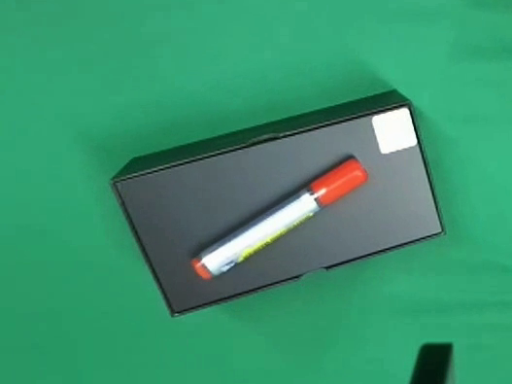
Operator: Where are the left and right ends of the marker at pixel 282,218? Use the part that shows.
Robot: 197,274 and 363,166
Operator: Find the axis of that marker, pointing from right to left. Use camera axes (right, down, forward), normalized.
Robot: x=-0.81, y=0.56, z=0.16
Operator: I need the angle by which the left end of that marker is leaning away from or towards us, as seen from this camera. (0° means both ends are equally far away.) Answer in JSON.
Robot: {"direction": "away", "degrees": 9}
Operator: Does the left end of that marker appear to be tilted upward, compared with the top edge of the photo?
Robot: no
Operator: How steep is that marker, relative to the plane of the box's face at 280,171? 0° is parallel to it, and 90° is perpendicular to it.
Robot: 0 degrees
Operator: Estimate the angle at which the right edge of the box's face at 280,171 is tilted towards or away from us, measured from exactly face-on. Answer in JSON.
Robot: {"direction": "towards", "degrees": 2}
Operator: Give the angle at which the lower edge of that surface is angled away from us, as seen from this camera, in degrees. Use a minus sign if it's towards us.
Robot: 9
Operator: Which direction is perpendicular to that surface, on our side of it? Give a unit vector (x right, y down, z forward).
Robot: x=-0.07, y=0.18, z=-0.98
